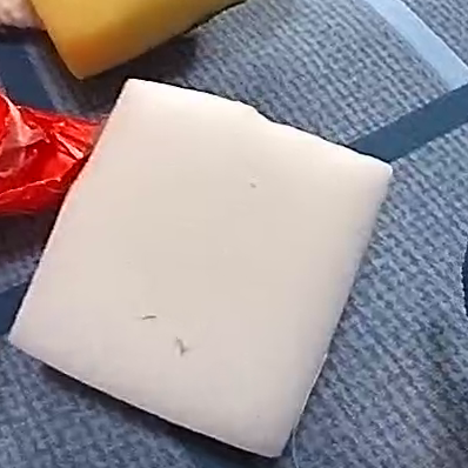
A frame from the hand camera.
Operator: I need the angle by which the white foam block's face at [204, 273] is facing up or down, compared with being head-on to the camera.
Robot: 4° up.
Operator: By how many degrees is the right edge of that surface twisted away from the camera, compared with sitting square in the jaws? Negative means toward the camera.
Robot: -10
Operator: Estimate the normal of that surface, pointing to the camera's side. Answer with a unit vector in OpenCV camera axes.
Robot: (-0.09, -0.12, -0.99)
